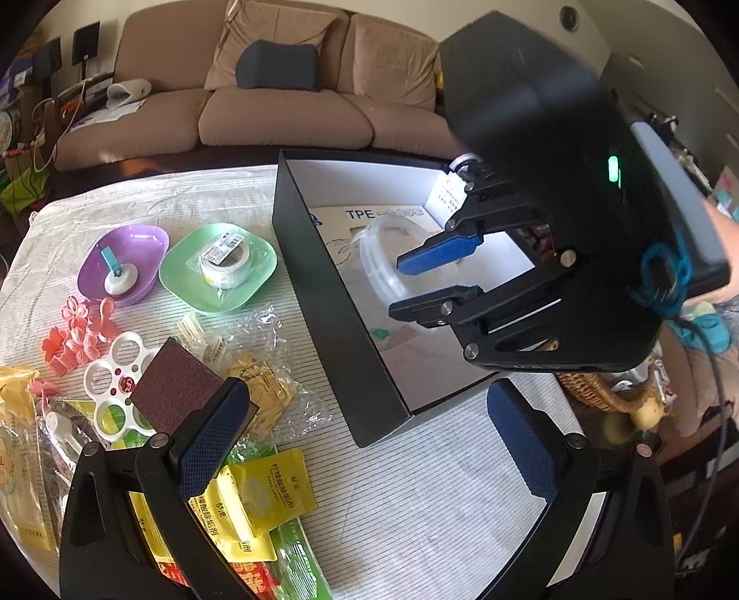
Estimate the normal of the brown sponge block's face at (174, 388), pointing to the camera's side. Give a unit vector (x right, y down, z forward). [0.01, -0.56, -0.83]
